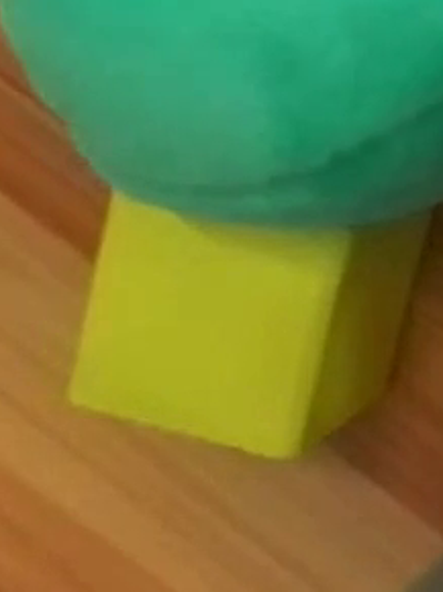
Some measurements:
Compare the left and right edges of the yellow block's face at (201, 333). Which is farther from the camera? Left
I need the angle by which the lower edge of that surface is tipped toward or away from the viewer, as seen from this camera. Away by 19 deg
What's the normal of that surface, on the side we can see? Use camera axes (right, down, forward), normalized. [-0.45, 0.27, -0.85]
